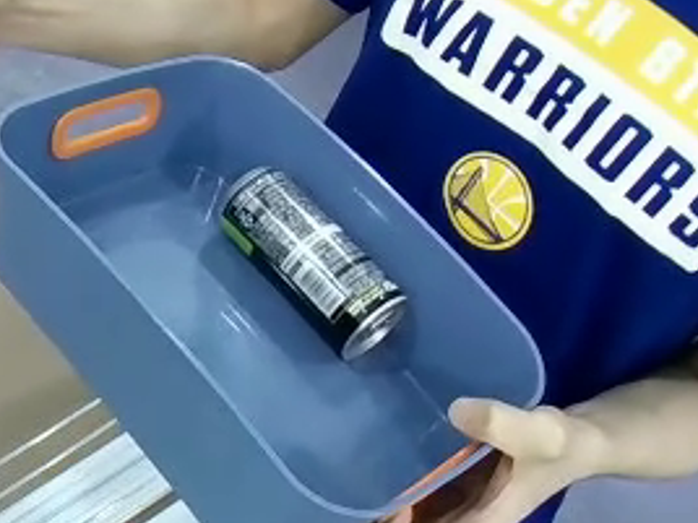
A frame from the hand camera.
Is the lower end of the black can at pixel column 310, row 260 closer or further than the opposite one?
Closer.
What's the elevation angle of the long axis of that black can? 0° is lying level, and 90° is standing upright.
3 degrees.
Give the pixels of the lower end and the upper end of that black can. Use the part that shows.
column 383, row 338 and column 235, row 184
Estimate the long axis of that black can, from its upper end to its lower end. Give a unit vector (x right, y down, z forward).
[0.66, 0.69, -0.29]
